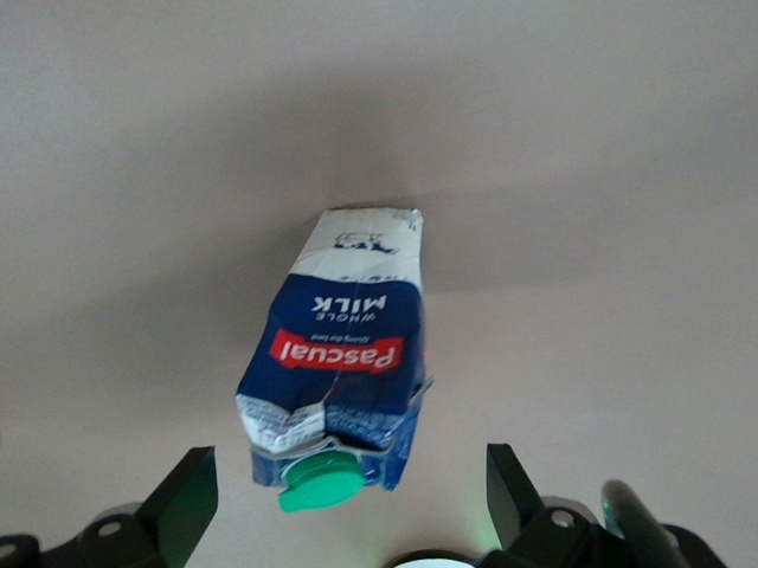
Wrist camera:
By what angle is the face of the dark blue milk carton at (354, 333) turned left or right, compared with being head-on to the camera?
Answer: Left by 4 degrees.
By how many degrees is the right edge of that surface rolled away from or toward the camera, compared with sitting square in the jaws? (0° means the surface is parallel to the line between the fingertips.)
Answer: 0 degrees.
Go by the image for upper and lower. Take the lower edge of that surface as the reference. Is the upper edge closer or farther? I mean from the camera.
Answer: Farther.
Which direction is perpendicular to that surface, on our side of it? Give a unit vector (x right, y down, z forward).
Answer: [-0.01, -0.85, -0.53]
